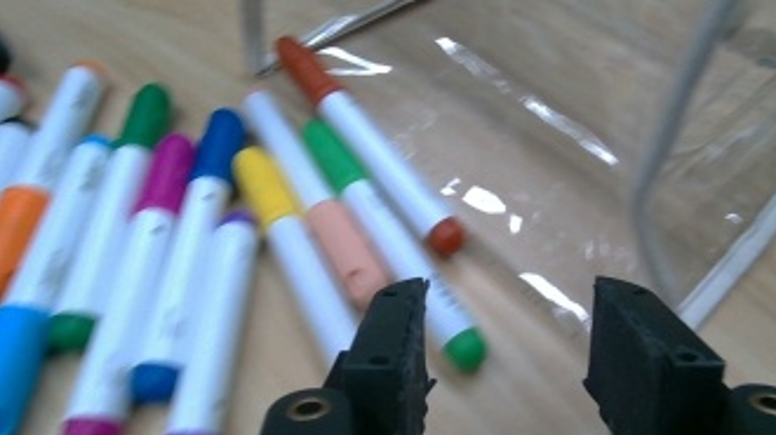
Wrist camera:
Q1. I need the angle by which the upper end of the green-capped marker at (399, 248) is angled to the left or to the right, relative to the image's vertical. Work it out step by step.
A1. Ends: upper (308, 123); lower (483, 364)
Result: to the left by 36 deg

